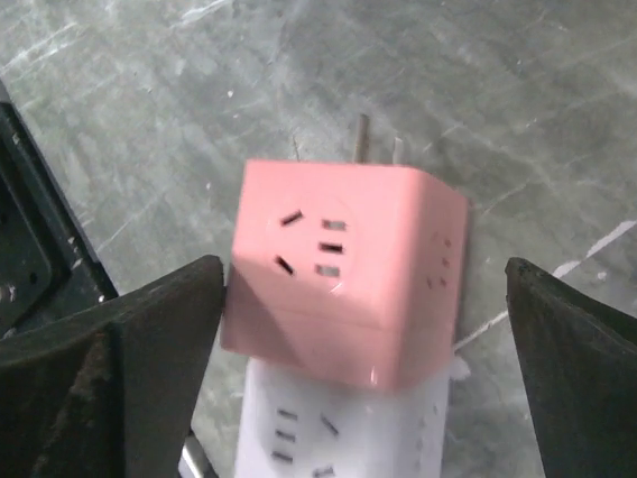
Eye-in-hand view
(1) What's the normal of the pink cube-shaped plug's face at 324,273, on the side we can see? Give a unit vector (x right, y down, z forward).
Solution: (-0.46, -0.07, -0.88)
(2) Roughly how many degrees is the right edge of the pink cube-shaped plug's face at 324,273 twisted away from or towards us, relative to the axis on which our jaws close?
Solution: 20 deg towards us
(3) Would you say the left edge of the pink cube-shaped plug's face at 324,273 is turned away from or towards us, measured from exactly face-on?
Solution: Away from us
